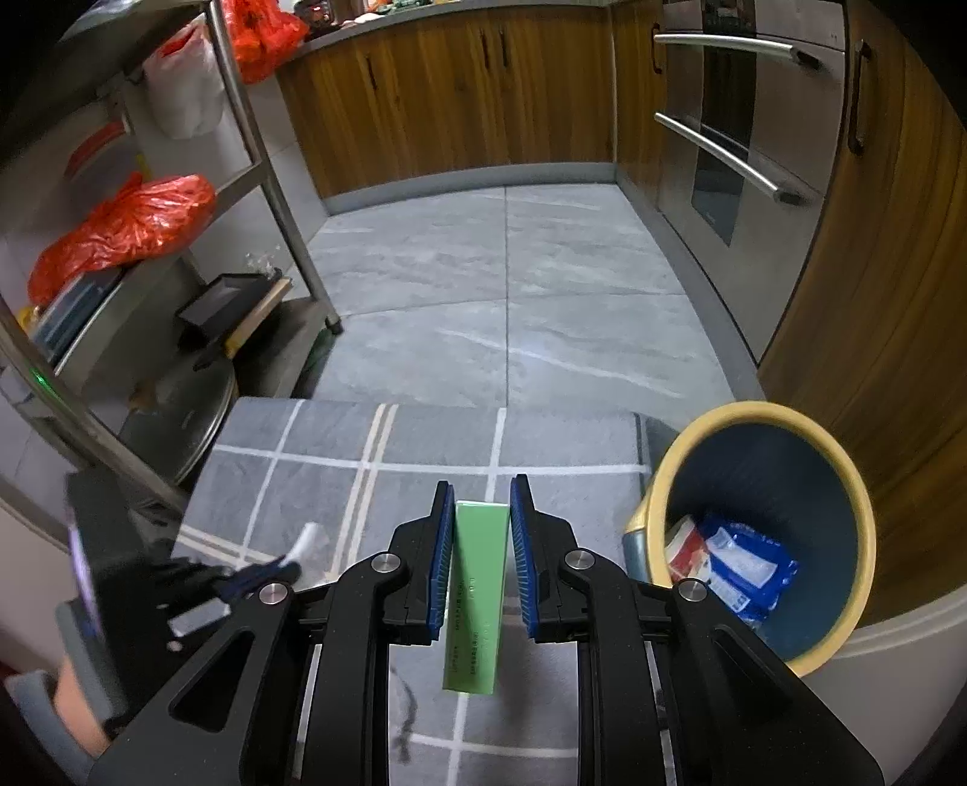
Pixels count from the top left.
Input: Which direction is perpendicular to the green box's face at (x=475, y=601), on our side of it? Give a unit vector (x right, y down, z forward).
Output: x=0.02, y=-0.34, z=-0.94
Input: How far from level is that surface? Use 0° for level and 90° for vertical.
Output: 21°
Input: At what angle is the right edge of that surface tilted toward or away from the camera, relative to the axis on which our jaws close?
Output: away from the camera by 1°
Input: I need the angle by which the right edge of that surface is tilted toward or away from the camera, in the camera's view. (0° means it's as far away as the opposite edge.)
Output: 0°
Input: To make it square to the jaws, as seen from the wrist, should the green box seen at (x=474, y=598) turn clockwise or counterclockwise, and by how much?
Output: turn it counterclockwise by 4°
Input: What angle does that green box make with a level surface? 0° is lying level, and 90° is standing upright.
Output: 18°
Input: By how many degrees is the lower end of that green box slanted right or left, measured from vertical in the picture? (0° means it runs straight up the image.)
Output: left by 3°
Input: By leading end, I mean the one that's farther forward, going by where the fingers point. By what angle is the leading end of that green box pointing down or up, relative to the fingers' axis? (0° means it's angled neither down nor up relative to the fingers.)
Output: up by 57°
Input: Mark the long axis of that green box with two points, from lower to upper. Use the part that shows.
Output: (x=469, y=693) and (x=480, y=502)
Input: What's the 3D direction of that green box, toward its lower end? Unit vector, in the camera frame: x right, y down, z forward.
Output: x=-0.06, y=0.94, z=-0.33
